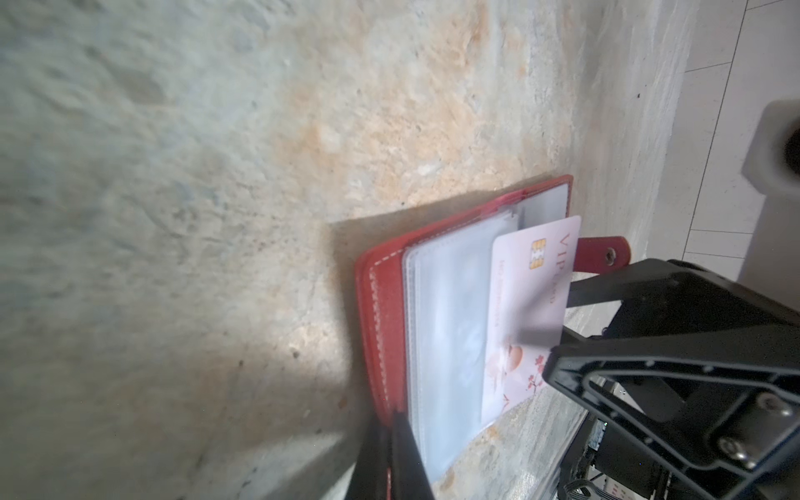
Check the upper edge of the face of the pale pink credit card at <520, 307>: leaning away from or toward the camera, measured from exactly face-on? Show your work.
Normal (right, down, forward): (0.57, 0.20, -0.79)
Result: Toward
